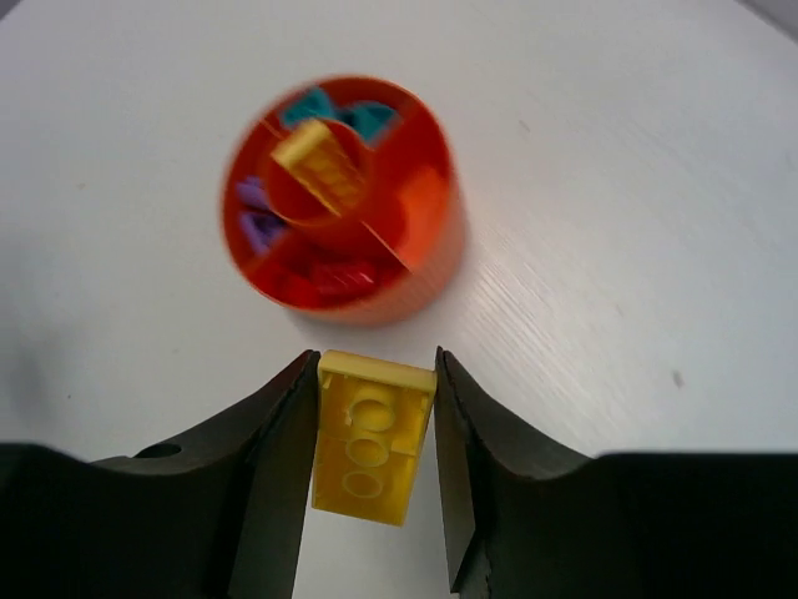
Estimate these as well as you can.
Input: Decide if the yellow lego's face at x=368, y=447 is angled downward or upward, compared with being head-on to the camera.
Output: down
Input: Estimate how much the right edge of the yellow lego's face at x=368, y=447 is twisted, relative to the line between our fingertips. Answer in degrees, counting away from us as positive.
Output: -2
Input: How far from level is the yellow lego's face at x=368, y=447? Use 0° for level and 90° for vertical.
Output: 33 deg
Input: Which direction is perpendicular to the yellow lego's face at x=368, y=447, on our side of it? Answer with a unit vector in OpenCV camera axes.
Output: x=-0.05, y=0.35, z=-0.93
